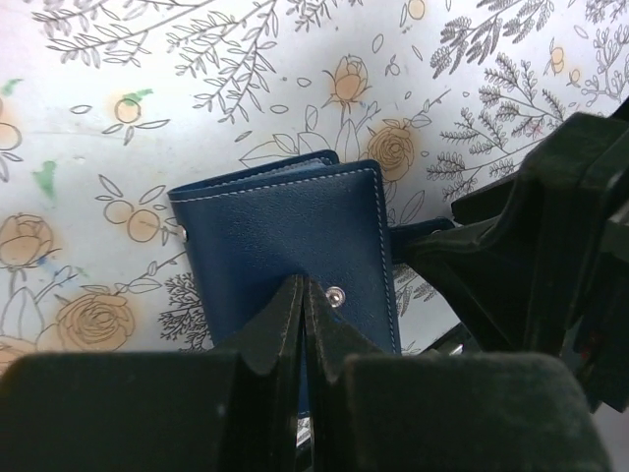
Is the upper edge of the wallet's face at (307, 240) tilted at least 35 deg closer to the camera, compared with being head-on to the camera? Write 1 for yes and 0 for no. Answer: 0
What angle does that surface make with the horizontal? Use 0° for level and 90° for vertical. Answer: 8 deg
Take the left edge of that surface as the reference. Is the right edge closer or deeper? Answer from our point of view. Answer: deeper
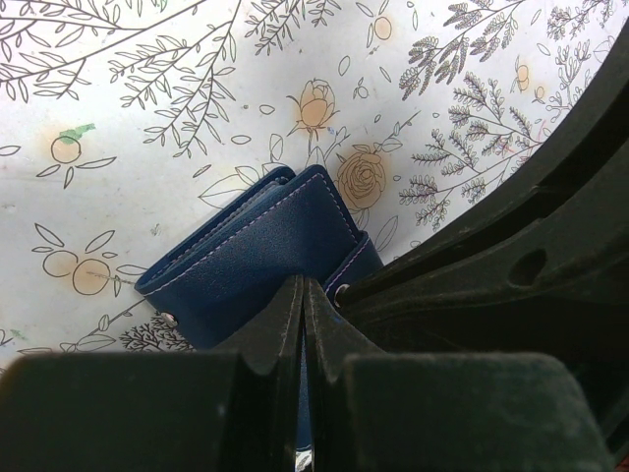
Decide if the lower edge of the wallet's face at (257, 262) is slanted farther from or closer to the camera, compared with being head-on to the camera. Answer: farther
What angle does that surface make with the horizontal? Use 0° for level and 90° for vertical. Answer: 3 deg
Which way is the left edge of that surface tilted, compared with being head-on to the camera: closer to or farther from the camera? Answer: closer
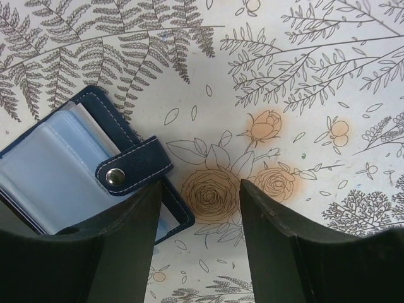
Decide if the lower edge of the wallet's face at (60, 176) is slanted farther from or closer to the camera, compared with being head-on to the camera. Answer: farther
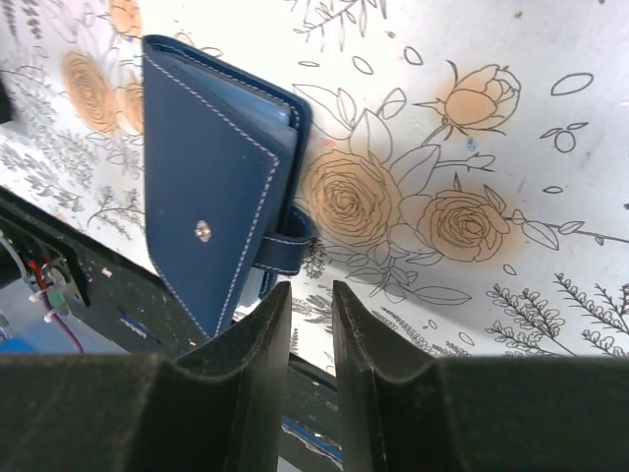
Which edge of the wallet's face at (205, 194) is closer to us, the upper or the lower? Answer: upper
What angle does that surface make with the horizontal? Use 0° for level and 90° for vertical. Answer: 13 deg
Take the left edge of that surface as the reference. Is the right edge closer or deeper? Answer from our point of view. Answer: closer
